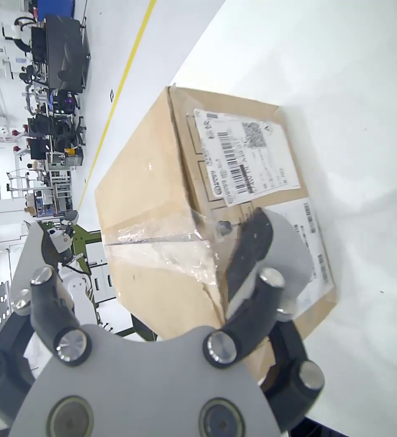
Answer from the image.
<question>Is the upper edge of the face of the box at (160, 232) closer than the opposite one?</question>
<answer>Yes</answer>
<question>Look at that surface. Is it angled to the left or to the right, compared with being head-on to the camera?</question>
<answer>Left</answer>
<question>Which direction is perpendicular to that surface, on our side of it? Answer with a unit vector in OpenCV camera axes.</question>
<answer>x=-0.73, y=0.20, z=-0.65</answer>
